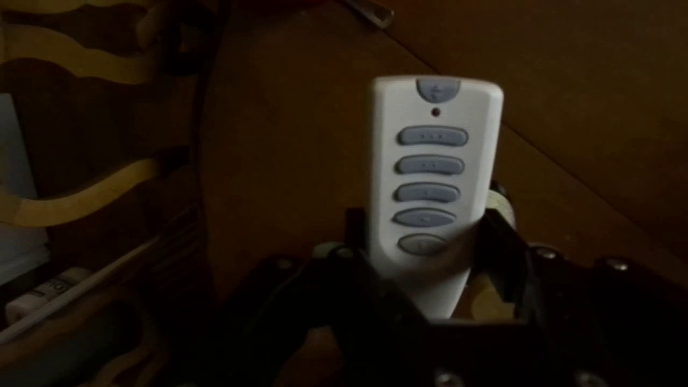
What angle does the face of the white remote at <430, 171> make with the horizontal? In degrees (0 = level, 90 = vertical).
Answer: 15°
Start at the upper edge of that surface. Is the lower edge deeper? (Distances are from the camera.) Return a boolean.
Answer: True
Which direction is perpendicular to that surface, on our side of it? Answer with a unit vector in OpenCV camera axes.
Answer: [0.02, 0.36, -0.93]
